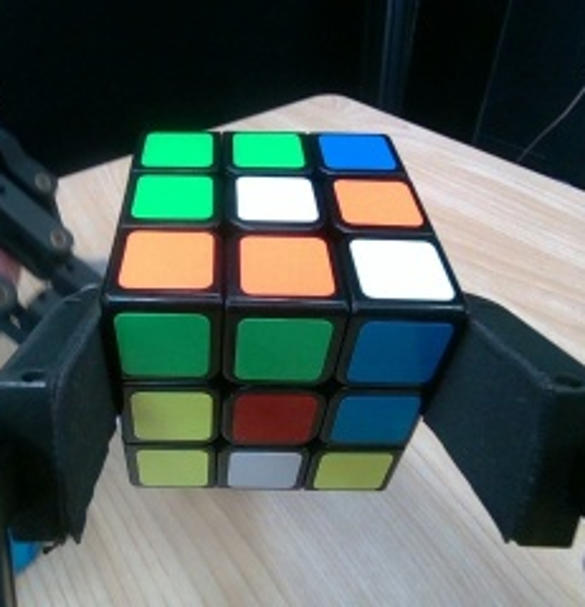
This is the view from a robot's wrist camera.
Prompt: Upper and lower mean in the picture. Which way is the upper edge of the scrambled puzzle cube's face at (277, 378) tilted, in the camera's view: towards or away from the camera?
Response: towards

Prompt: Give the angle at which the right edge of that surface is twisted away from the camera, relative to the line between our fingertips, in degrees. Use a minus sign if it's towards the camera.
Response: 0

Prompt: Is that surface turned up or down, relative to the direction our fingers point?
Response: down

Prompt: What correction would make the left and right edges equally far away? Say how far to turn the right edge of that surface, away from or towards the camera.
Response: turn it towards the camera by 7°

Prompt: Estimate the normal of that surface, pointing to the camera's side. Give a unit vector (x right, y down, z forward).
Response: [0.10, 0.65, -0.75]

